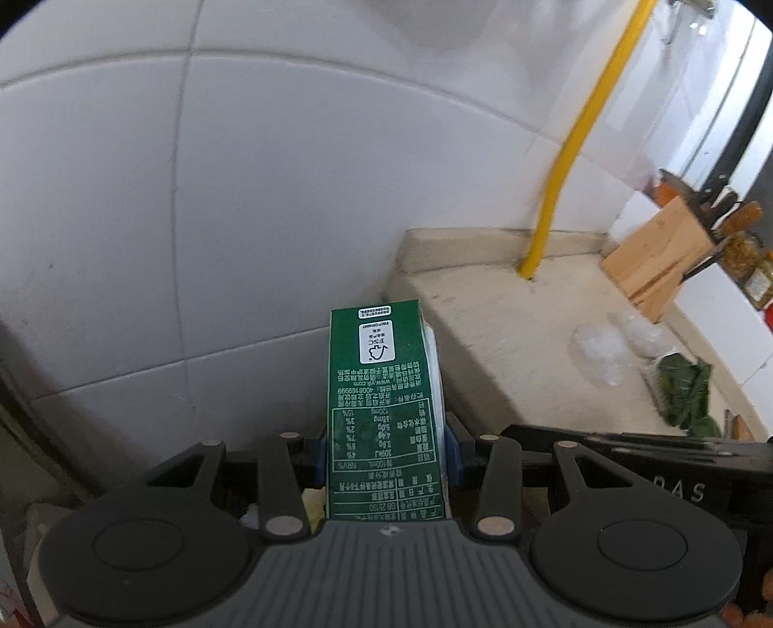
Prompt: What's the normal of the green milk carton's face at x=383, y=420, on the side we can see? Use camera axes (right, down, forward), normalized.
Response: x=-0.13, y=-0.62, z=-0.77

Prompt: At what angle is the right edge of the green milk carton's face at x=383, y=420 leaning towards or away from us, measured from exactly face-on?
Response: Towards by 8°

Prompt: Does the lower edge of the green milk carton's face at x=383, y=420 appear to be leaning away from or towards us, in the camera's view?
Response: Towards

